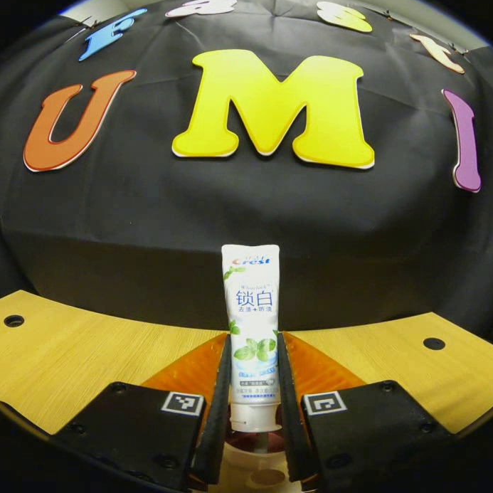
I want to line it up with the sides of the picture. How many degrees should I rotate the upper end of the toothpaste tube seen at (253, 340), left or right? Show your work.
Ends: upper (250, 244); lower (258, 432)
Result: Turn it 2 degrees right
